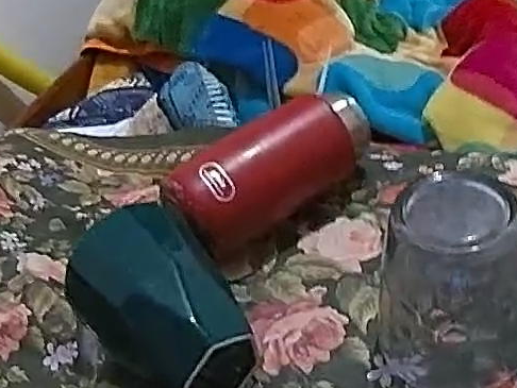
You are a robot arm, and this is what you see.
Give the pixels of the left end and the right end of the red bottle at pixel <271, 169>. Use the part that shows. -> <180, 228> and <364, 113>
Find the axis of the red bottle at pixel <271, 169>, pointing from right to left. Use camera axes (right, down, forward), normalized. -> (-0.78, 0.49, -0.38)
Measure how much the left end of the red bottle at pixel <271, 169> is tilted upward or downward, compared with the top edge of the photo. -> Down by 32 degrees
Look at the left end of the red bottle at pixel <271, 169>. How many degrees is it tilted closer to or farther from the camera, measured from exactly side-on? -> Closer by 25 degrees
